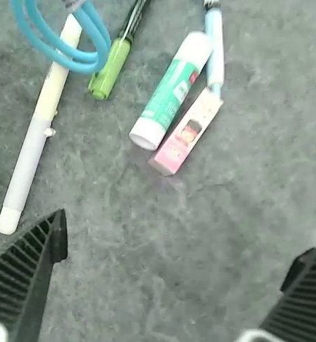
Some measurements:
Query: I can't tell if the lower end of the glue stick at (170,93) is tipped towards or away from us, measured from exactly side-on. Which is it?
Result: towards
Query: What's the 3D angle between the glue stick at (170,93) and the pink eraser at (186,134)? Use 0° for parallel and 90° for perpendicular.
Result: 8 degrees
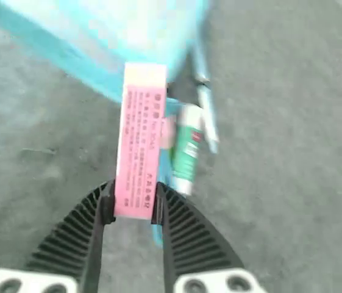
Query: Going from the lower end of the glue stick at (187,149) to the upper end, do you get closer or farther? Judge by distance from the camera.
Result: farther
